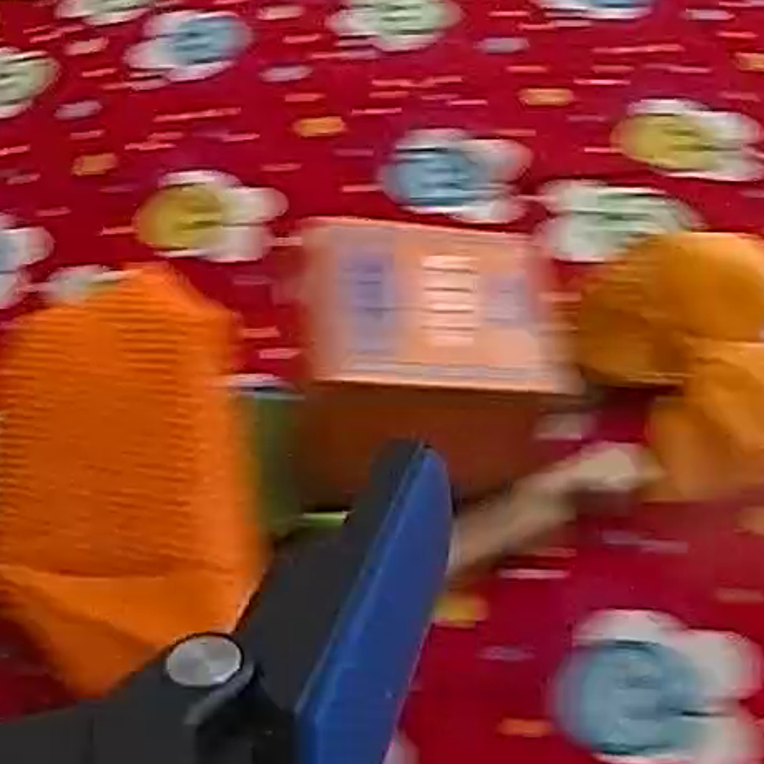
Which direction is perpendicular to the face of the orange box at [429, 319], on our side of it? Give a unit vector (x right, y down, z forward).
(0.14, -0.57, -0.81)

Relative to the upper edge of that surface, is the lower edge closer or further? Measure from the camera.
Closer.

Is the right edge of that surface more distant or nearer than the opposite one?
More distant.

